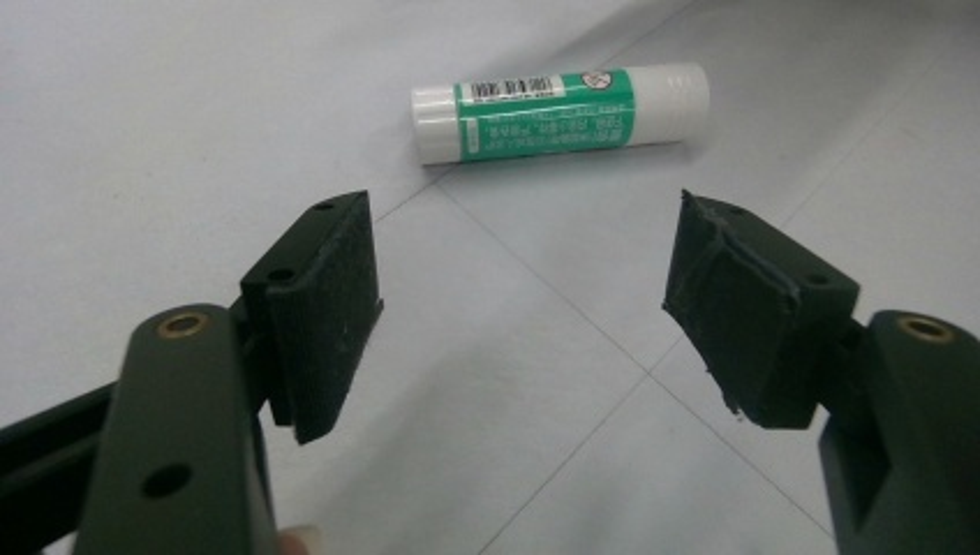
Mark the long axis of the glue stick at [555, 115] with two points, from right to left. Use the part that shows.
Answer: [708, 101] and [413, 129]
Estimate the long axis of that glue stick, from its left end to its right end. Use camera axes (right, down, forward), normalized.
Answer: x=0.99, y=-0.12, z=0.06
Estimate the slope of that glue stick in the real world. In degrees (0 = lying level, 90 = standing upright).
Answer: 1 degree
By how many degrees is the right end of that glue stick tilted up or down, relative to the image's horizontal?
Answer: up by 5 degrees
